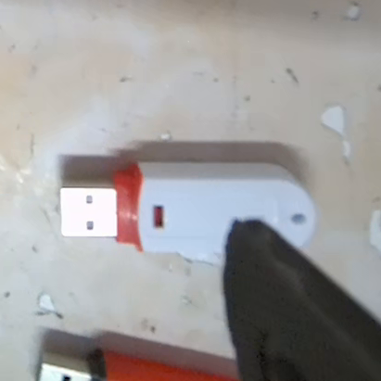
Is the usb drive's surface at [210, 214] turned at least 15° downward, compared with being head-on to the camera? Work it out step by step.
Normal (right, down, forward): [0.26, 0.48, -0.84]
Result: yep

